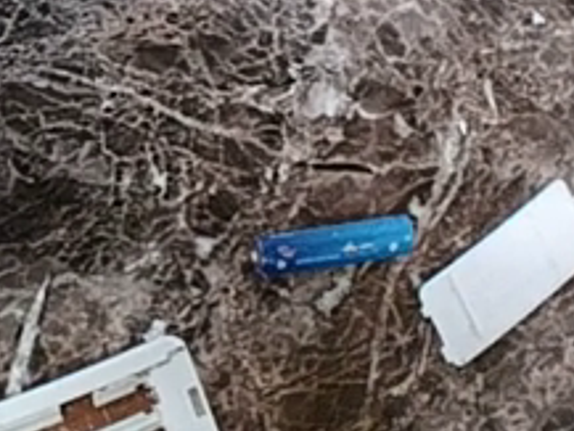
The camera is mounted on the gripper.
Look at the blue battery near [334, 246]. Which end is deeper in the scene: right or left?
the right end
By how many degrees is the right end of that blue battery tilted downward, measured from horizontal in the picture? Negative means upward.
-8
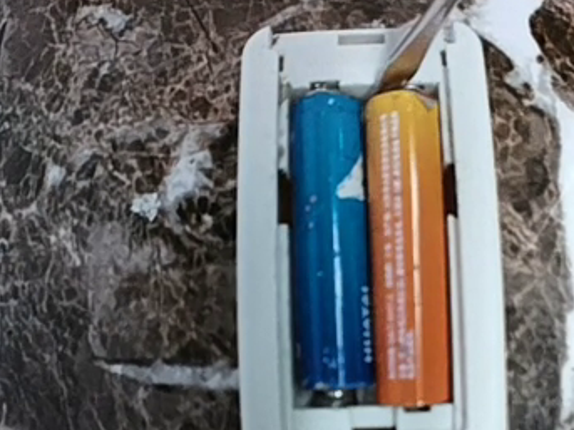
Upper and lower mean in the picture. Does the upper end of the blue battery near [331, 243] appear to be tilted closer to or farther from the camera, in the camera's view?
farther from the camera
